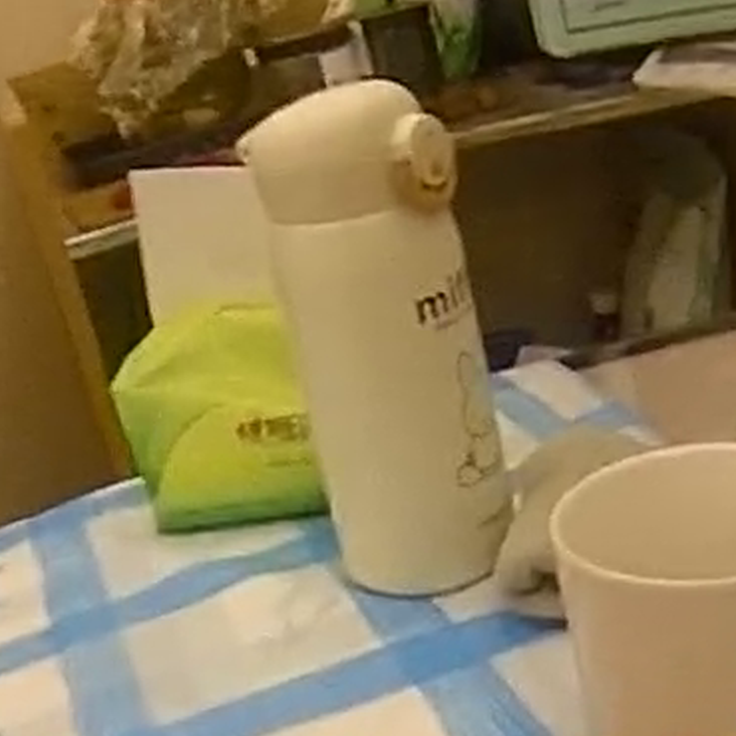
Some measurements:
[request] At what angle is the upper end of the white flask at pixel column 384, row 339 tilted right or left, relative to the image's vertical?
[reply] 11° left
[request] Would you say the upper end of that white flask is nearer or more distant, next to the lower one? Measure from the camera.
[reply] nearer
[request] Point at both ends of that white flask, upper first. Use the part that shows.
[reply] column 331, row 87 and column 433, row 594
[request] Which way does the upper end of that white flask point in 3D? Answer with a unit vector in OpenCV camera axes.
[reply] [-0.19, -0.93, -0.31]
